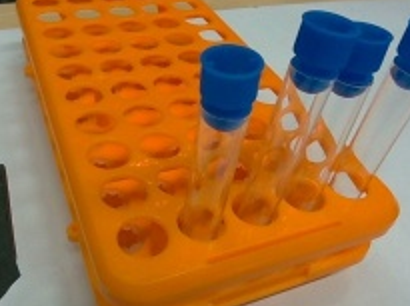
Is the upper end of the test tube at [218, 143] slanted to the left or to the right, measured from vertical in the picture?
Right
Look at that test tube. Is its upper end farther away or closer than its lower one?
Closer
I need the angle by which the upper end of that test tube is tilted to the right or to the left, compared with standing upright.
Right by 1°
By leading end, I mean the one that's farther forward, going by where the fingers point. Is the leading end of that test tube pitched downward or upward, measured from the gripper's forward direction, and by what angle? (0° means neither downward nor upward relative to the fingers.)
Down by 58°
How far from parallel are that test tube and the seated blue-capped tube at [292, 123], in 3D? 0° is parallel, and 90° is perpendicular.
2°
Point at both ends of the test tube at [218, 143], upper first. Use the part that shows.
[238, 45] and [198, 239]
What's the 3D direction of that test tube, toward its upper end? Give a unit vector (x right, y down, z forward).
(0.12, -0.67, -0.73)
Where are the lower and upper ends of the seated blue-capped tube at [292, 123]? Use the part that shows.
[253, 224] and [335, 14]
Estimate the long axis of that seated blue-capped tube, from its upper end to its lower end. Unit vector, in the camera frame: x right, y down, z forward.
(-0.14, 0.69, 0.71)
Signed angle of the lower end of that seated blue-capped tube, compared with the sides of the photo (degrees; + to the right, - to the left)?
-21
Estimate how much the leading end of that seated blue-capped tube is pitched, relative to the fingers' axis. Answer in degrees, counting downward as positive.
60
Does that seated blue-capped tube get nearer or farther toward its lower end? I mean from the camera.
Farther
